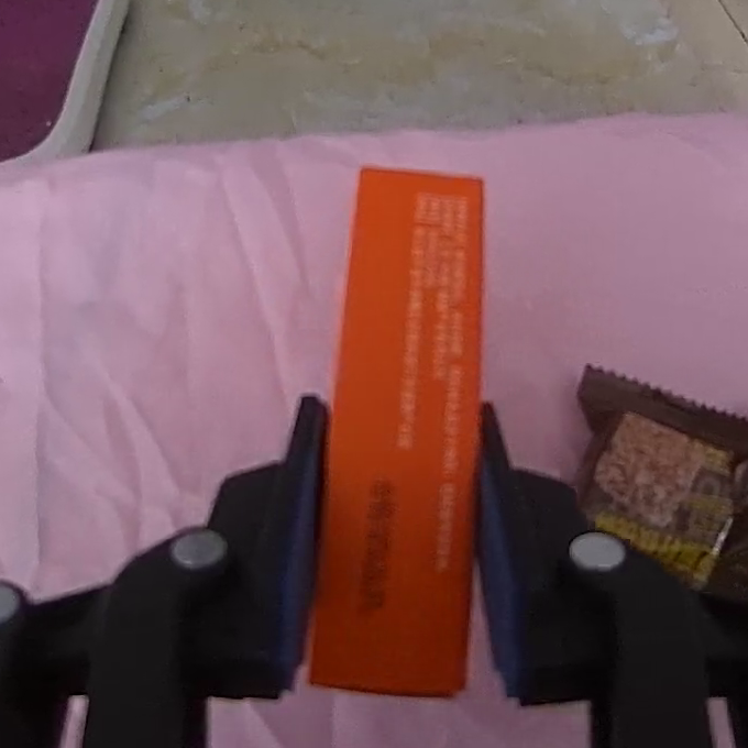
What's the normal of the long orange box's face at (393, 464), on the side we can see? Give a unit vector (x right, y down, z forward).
(0.02, -0.31, -0.95)
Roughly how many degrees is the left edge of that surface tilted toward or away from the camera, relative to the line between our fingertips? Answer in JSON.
{"direction": "toward", "degrees": 2}
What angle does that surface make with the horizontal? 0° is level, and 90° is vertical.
3 degrees
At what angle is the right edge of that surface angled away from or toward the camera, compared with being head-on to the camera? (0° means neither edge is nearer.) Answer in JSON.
{"direction": "away", "degrees": 3}
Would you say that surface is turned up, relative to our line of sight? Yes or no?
yes
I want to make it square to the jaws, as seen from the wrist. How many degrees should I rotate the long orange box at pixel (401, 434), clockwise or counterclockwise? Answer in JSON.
{"turn": "counterclockwise", "degrees": 5}
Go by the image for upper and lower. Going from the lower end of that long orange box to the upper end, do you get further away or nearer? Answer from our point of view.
further away
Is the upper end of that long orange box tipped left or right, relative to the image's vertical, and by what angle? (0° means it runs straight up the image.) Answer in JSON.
{"direction": "right", "degrees": 4}
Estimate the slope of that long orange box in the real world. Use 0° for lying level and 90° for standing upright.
3 degrees
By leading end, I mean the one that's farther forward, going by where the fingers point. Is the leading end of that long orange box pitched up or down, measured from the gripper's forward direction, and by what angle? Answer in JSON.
{"direction": "up", "degrees": 47}
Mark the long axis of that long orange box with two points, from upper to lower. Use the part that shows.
(417, 170) and (383, 695)
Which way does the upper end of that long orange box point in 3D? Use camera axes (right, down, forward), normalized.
(0.08, -0.95, 0.31)
